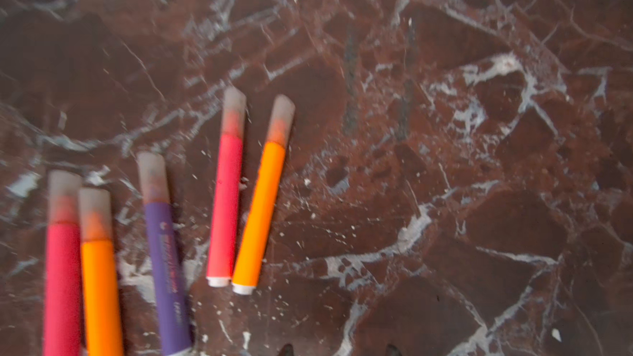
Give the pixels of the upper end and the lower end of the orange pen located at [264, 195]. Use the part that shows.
[285, 96] and [243, 294]
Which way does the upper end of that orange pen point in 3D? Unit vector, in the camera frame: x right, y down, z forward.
(0.18, -0.93, 0.33)
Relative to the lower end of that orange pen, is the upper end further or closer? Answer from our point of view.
Further
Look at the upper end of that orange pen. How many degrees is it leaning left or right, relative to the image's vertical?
12 degrees right
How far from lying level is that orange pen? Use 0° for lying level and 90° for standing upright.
1 degree
